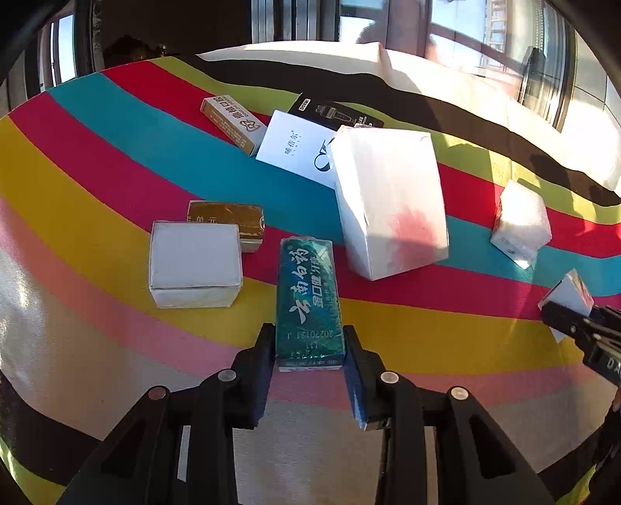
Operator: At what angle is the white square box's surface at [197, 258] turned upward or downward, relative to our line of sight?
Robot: 21° up.
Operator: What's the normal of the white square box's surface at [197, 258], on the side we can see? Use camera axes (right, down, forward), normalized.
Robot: [0.48, -0.38, -0.80]
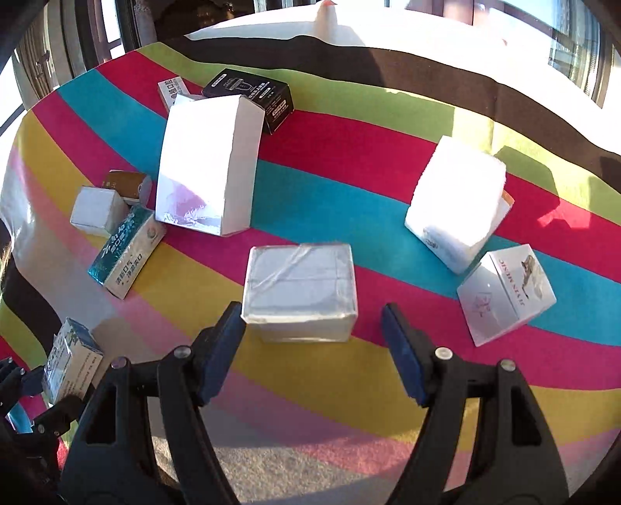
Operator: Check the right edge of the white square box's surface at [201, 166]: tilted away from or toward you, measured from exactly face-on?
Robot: Toward.
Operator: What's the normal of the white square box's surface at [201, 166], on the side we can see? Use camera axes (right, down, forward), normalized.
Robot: [-0.25, 0.23, -0.94]
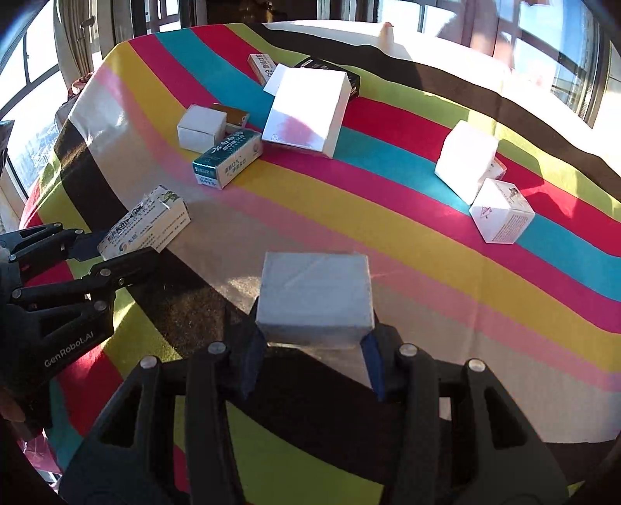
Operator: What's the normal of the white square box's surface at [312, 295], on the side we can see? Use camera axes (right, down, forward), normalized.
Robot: [-0.02, -0.56, -0.83]
